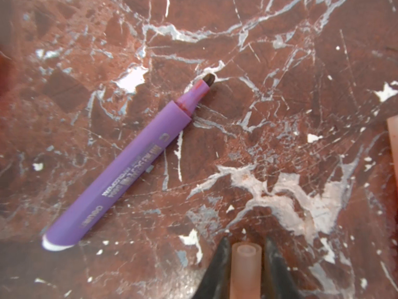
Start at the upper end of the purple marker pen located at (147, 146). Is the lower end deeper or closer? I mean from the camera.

Deeper

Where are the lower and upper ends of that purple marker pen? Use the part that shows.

(50, 251) and (213, 74)

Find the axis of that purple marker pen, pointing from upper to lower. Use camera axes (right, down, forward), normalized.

(-0.68, 0.73, 0.12)

